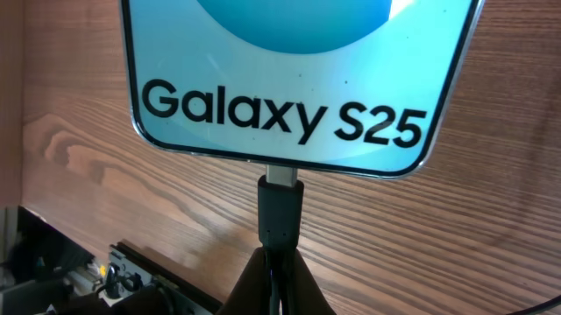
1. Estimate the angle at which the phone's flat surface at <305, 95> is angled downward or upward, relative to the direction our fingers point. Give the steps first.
Normal (right, down, forward): (-0.05, 0.41, -0.91)
Fingers: (0.00, -0.42, 0.91)
Result: 0 deg
